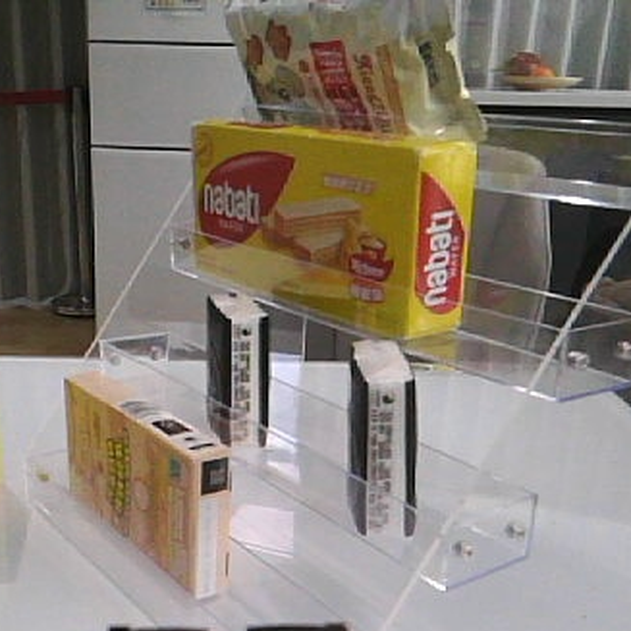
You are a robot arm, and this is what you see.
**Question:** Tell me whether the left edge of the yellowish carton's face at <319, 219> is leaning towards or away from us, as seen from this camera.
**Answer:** away

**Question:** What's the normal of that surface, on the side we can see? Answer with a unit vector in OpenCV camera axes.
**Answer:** [-0.77, 0.15, -0.63]

